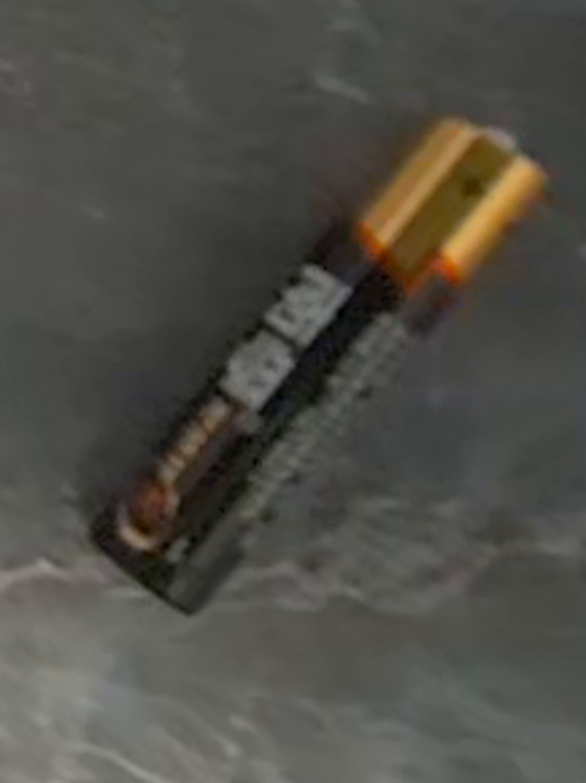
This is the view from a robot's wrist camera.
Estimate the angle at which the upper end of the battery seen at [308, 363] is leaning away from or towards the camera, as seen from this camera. 4° away from the camera
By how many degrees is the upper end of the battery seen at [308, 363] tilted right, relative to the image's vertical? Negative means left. 39
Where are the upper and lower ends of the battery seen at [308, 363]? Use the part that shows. [497, 132] and [133, 578]
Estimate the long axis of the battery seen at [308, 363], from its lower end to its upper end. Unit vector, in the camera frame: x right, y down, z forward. [0.60, -0.80, 0.06]
